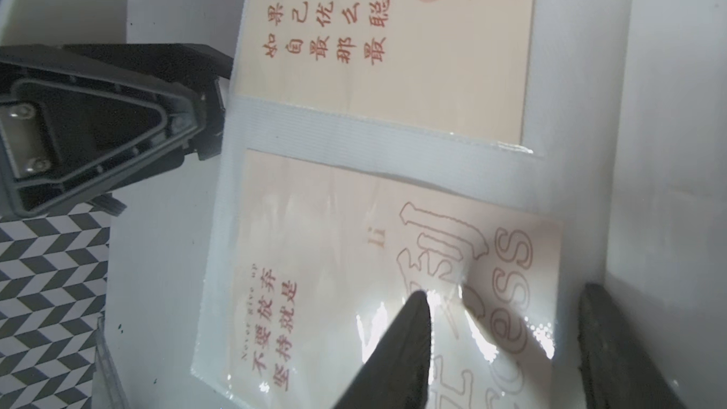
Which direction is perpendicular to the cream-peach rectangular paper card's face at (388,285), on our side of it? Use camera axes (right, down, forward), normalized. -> x=-0.70, y=0.17, z=-0.70
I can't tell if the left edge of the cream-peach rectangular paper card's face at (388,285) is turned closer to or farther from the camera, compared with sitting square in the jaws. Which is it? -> Farther
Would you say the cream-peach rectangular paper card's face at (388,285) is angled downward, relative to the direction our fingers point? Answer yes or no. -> No
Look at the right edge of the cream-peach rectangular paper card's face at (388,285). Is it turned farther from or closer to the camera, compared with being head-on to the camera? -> Closer
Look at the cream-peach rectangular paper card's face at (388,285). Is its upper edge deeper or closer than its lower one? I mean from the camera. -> Closer
